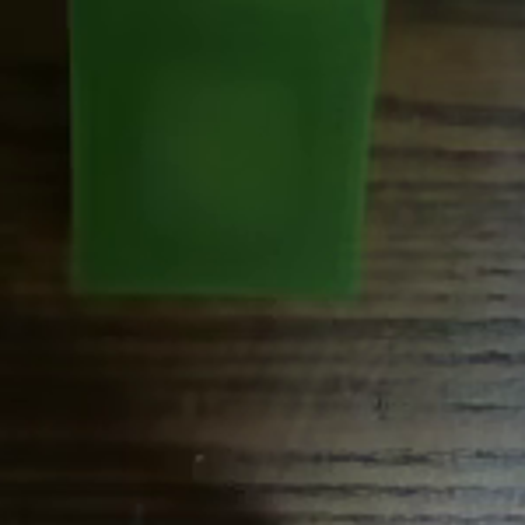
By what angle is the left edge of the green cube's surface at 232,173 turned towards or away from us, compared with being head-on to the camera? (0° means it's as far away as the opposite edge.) towards us by 5 deg
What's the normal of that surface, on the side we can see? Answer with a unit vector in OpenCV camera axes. [0.11, 0.13, -0.98]
